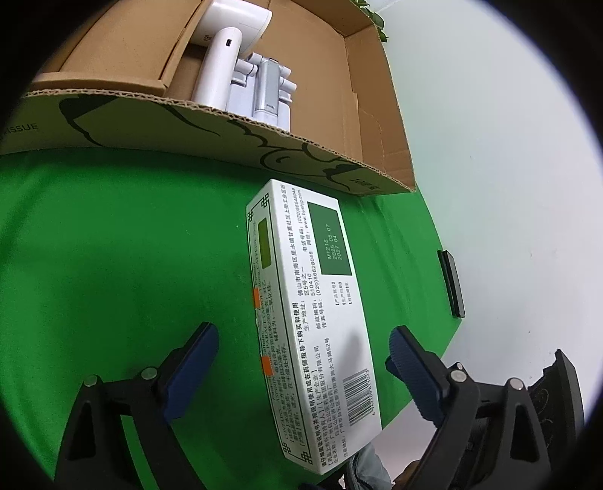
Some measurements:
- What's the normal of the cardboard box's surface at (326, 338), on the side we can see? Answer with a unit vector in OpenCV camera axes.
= [0.59, -0.35, -0.73]
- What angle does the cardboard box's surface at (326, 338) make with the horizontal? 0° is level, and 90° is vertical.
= 4°
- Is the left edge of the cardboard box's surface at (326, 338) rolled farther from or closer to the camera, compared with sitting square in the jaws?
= closer
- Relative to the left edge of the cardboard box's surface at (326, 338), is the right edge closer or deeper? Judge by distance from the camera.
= deeper
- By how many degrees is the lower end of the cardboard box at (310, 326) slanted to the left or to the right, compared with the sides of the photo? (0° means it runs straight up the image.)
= 11° right
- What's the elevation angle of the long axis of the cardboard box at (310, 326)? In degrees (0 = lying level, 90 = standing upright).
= 2°
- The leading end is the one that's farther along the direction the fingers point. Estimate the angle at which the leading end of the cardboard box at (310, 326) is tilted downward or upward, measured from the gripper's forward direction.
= 59° up
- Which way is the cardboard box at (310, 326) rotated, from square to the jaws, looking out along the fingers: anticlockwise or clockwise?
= anticlockwise
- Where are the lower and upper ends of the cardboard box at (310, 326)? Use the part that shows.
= (340, 470) and (281, 177)
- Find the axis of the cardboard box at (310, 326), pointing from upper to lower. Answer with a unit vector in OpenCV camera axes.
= [0.19, 0.93, -0.33]
